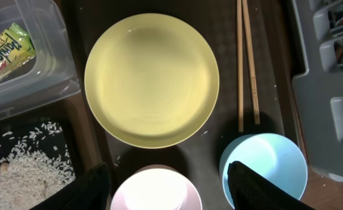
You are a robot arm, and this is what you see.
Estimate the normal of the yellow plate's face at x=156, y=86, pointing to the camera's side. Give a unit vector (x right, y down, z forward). x=0.09, y=0.06, z=-0.99
